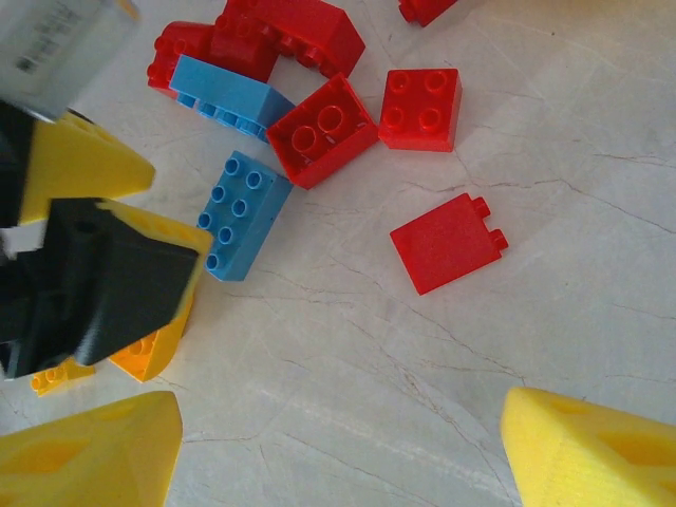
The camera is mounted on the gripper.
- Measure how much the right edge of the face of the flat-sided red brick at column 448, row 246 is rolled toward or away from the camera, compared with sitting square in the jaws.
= Toward by 22°
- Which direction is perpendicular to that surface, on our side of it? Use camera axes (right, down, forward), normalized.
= x=-0.38, y=-0.07, z=-0.92
